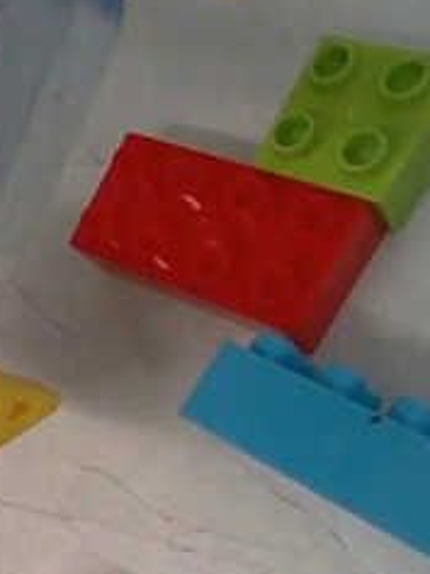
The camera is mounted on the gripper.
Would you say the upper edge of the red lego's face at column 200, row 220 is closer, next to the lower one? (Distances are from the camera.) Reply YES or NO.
NO

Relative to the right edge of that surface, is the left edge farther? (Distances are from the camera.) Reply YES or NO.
YES

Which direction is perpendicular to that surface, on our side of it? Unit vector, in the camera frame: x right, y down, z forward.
(-0.34, -0.29, -0.89)

